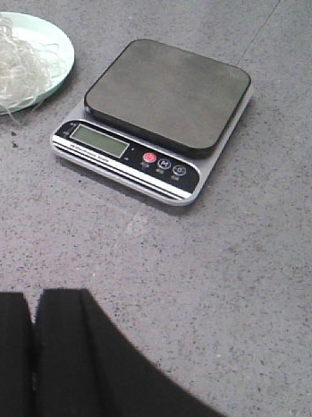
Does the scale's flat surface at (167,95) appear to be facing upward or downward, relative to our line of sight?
Up
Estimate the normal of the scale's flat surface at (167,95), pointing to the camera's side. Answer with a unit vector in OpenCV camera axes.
x=0.21, y=-0.60, z=-0.77
